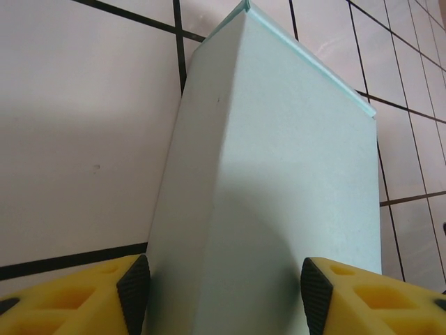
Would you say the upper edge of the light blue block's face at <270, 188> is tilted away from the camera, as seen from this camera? yes
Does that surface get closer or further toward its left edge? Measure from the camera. closer
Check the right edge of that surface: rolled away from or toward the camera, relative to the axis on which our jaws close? away from the camera
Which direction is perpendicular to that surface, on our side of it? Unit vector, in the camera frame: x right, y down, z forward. (0.60, -0.16, -0.78)
